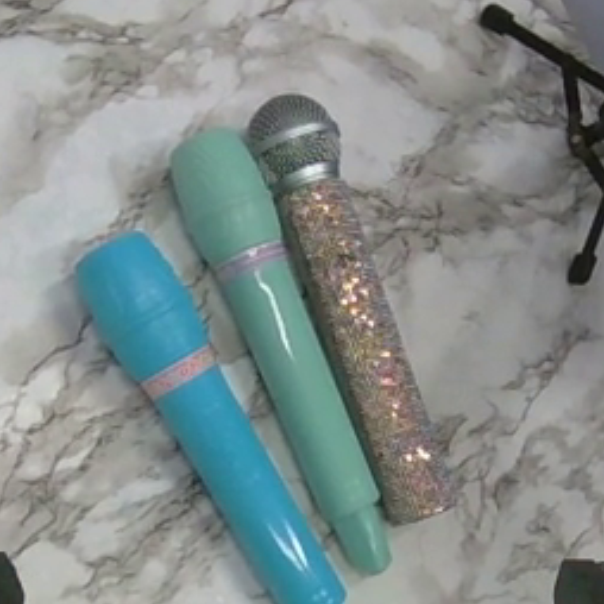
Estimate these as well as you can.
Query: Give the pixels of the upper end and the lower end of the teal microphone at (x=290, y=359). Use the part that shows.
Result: (x=198, y=135) and (x=378, y=572)
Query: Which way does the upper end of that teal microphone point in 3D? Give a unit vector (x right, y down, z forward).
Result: (-0.38, -0.92, 0.03)
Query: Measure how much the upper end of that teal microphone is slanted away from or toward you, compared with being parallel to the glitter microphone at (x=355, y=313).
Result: toward by 4 deg
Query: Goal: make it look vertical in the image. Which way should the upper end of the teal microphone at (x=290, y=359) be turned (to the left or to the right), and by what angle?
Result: turn it right by 22 deg
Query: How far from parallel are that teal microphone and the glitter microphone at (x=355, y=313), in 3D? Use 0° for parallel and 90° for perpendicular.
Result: 5 deg
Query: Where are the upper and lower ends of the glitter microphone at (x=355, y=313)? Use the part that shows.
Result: (x=278, y=97) and (x=426, y=517)
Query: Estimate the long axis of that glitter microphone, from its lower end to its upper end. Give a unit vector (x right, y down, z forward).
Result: (-0.34, -0.94, 0.10)
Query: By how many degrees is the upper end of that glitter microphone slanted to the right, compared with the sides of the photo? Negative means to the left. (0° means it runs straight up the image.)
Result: -19
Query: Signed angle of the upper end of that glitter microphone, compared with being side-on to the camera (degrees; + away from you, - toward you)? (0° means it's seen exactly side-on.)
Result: 4
